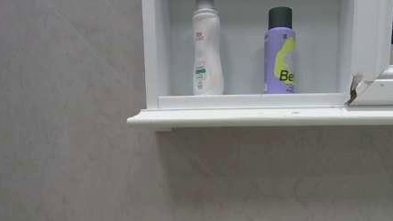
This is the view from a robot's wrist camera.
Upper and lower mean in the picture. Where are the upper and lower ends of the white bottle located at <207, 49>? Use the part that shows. <207, 0> and <207, 94>
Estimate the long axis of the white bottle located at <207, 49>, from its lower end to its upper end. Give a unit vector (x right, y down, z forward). (0.01, -0.99, 0.14)
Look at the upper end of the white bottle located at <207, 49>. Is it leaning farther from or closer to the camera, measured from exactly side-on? farther from the camera
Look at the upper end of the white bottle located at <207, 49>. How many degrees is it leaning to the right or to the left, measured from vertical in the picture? 0 degrees
